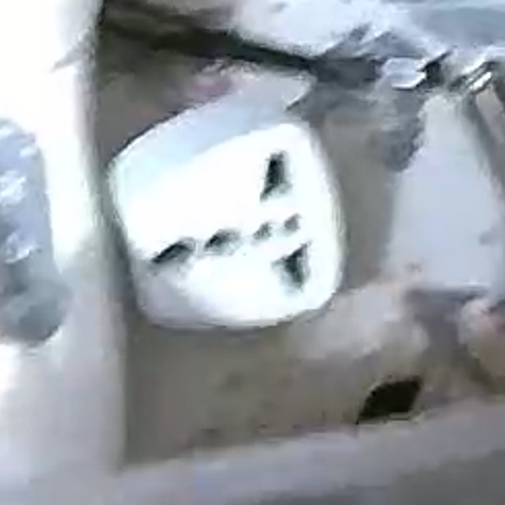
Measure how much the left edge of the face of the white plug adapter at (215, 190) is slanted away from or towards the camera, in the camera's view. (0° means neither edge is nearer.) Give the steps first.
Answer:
Normal (right, down, forward): x=0.22, y=0.32, z=-0.92
Result: 12° towards the camera
